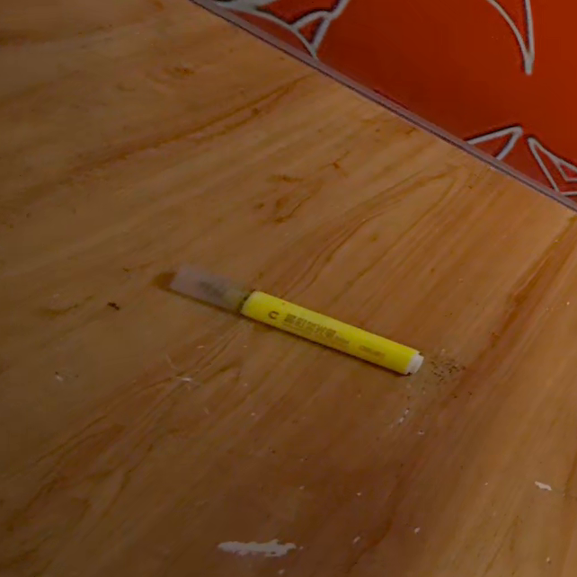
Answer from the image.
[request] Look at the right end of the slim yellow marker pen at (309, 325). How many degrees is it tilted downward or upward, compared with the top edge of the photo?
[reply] 20° down
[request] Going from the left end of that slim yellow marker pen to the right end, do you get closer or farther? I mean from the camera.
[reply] Closer
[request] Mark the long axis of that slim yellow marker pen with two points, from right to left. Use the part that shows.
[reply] (421, 366) and (174, 274)
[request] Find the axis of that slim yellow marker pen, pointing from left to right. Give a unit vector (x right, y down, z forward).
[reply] (0.85, 0.44, -0.28)
